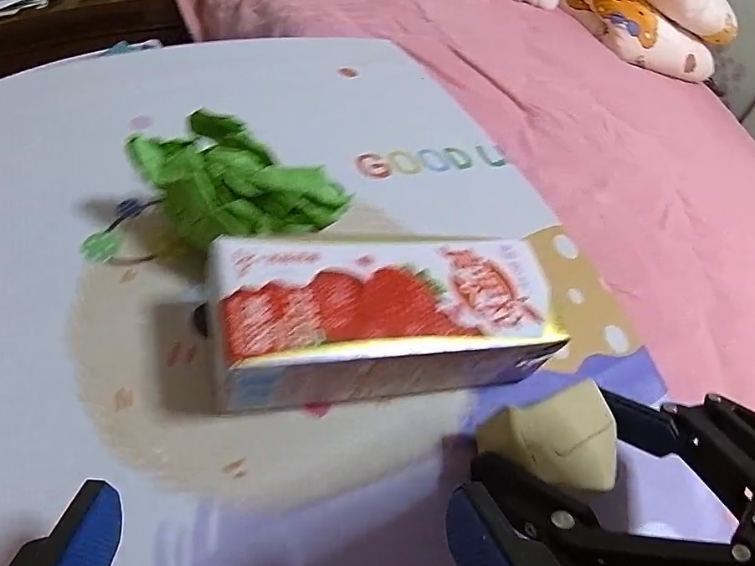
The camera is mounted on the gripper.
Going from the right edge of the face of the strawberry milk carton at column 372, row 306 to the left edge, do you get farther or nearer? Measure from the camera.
Nearer

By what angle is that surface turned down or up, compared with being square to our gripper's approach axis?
Up by 45 degrees

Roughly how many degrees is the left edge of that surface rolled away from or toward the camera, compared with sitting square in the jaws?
Toward the camera by 9 degrees

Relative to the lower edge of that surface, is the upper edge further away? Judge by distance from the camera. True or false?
True

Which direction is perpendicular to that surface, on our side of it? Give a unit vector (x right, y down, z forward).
[0.32, -0.59, -0.74]

